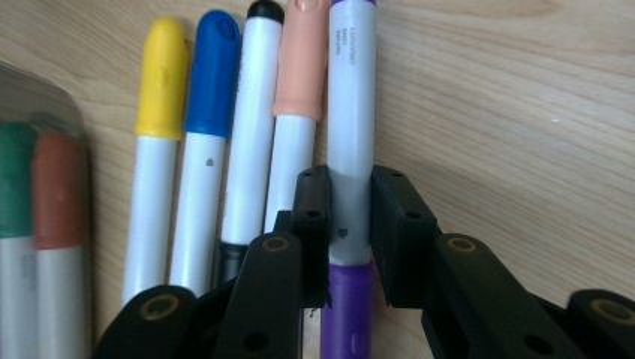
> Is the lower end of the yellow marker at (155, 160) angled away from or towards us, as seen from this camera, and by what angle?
Away by 3 deg.
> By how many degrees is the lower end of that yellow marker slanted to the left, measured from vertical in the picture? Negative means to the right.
6
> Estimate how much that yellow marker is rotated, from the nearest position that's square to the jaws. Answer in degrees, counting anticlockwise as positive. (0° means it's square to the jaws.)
-7
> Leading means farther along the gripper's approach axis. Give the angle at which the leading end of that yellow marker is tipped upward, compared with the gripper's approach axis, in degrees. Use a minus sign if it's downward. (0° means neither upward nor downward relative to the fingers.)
74
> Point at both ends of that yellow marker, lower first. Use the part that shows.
(139, 301) and (171, 19)
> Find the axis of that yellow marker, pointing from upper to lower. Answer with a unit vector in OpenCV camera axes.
x=-0.13, y=0.99, z=0.04
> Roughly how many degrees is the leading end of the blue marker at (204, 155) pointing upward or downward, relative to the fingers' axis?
Up by 74 deg.
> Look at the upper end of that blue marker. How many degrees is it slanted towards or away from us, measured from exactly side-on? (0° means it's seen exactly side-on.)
0 deg.
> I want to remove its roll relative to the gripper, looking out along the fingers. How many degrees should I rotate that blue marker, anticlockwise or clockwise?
Turn it anticlockwise by 7 deg.
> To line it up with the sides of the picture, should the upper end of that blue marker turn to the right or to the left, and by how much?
Turn it left by 6 deg.
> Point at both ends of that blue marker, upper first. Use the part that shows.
(220, 11) and (189, 295)
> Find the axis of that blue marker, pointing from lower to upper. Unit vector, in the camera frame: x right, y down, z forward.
x=0.12, y=-0.99, z=-0.04
